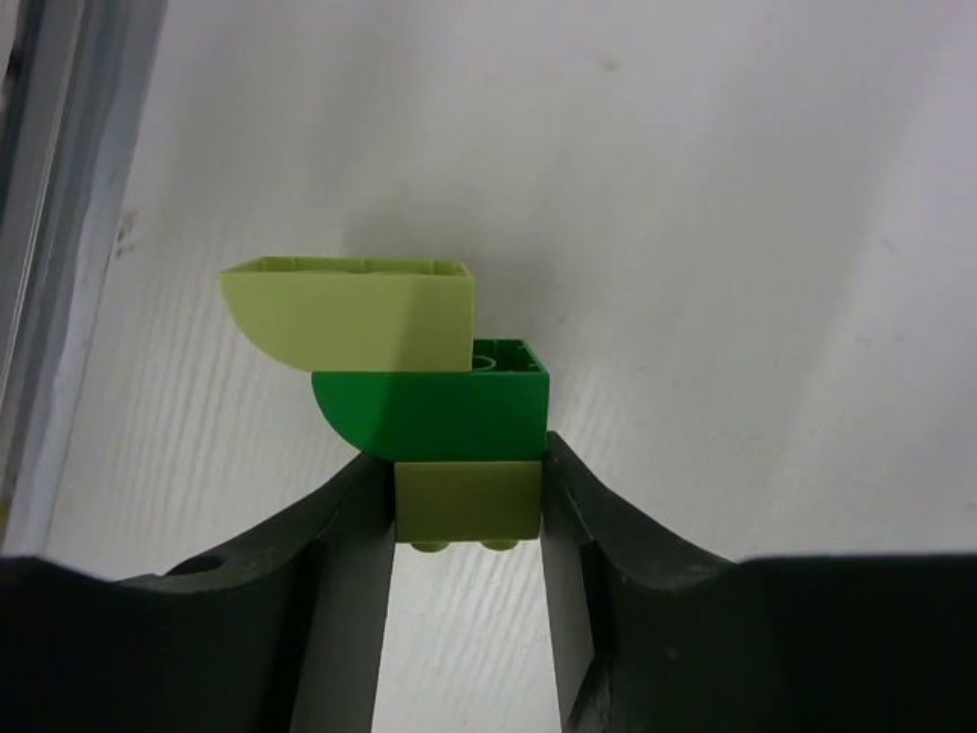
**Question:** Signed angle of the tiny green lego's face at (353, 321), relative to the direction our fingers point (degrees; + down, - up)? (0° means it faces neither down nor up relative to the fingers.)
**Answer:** -32

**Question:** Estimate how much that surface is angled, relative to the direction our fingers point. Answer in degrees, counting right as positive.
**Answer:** 6

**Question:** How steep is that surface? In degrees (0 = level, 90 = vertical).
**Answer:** 9°

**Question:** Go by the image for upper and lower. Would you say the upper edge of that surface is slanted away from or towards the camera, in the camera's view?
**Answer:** towards the camera

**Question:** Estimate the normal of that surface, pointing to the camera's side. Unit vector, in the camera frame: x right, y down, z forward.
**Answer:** x=0.08, y=0.30, z=-0.95

